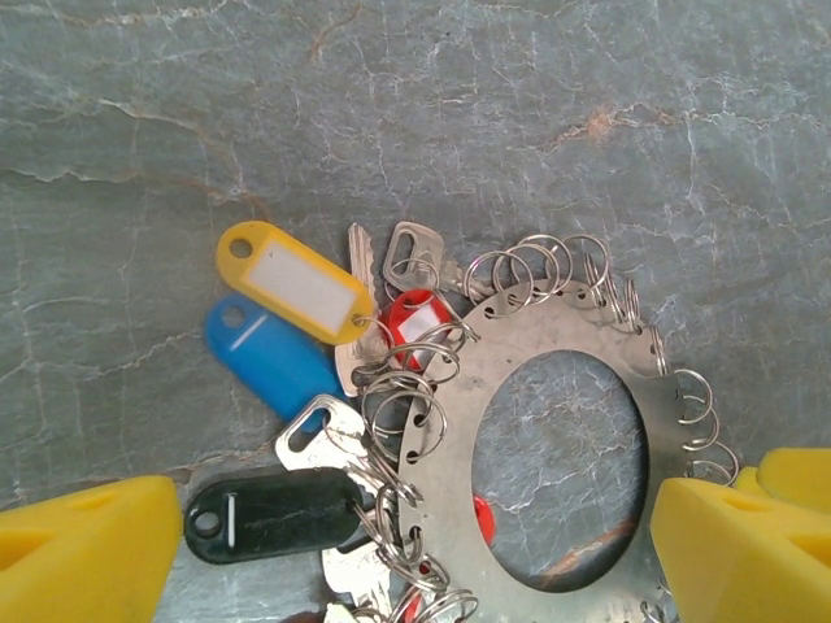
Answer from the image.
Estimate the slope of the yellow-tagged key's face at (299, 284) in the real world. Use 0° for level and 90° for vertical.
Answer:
5 degrees.
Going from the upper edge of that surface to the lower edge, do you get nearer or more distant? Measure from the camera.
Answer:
Nearer.
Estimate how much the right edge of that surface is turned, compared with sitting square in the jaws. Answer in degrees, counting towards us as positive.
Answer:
-25
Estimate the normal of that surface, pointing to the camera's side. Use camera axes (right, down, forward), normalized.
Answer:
[0.40, -0.16, -0.90]
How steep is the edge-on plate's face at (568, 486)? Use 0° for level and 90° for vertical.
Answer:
0 degrees.
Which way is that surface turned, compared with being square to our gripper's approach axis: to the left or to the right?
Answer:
To the right.
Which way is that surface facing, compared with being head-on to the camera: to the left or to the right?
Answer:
To the right.
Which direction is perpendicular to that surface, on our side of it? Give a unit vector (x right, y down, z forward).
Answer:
[0.45, -0.10, -0.89]
